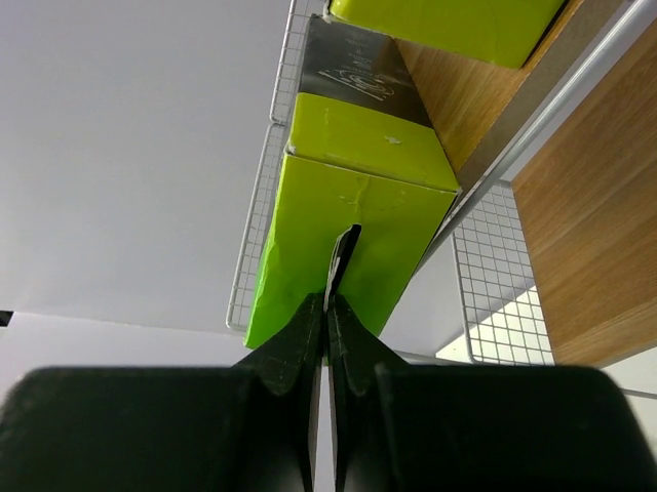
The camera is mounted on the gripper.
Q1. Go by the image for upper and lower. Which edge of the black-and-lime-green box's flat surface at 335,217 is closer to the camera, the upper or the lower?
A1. upper

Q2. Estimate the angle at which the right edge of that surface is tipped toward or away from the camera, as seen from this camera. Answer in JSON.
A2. {"direction": "away", "degrees": 4}

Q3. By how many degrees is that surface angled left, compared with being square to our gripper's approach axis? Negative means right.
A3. -2

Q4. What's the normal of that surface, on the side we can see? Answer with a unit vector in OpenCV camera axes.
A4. (0.04, 0.56, -0.83)

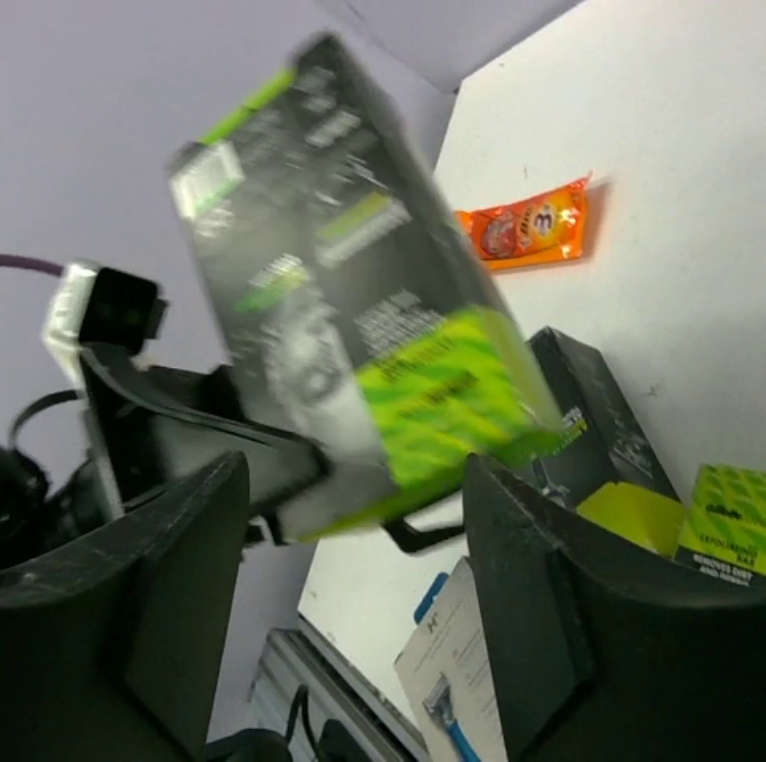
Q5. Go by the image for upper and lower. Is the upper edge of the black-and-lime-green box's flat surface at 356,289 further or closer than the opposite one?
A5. further

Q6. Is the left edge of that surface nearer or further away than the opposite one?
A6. further away

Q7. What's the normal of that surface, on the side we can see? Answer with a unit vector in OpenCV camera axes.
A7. (-0.43, -0.14, -0.89)

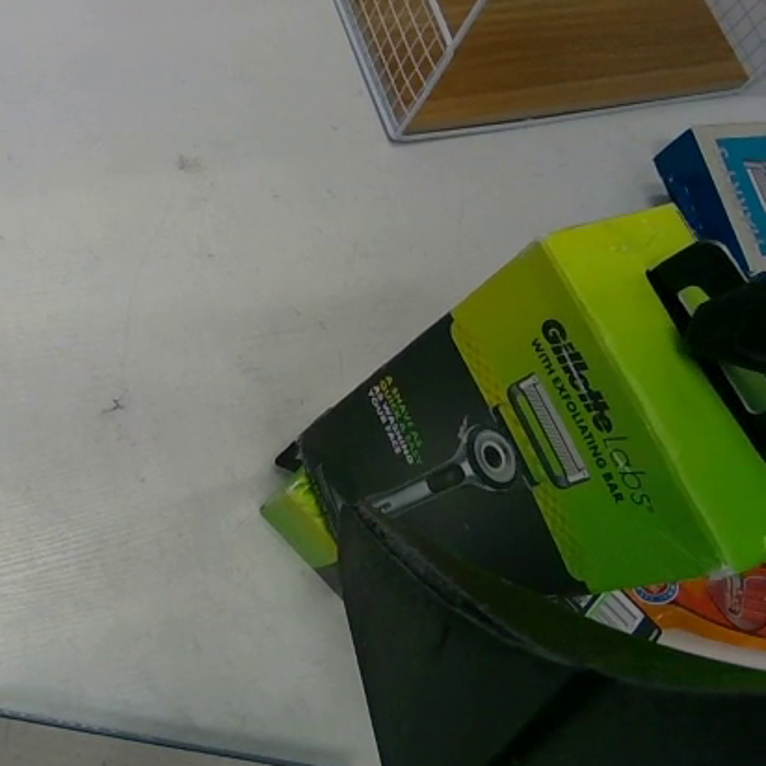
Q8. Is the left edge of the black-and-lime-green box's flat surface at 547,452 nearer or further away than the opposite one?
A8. further away

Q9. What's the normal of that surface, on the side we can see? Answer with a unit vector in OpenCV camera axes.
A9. (-0.78, 0.26, -0.57)

